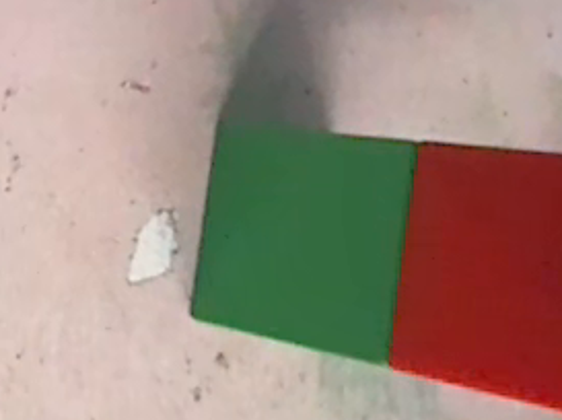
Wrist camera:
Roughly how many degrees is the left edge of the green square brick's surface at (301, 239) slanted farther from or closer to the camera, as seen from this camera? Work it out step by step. Normal (right, down, forward): (-0.63, -0.09, -0.77)
Result: 39° farther from the camera
